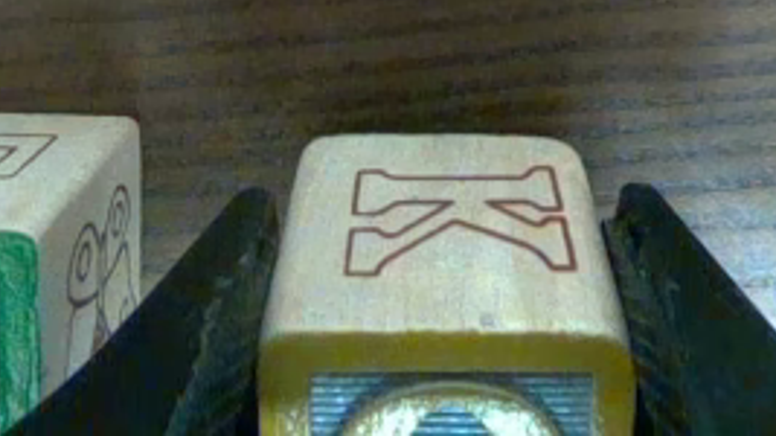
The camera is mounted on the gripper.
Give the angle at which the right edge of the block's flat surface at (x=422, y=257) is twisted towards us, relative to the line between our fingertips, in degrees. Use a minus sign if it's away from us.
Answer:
0
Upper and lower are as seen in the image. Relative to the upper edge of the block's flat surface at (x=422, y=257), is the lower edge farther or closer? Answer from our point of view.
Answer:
Closer
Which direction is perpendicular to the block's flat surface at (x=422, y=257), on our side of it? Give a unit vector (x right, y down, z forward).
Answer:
x=-0.01, y=-0.81, z=-0.59
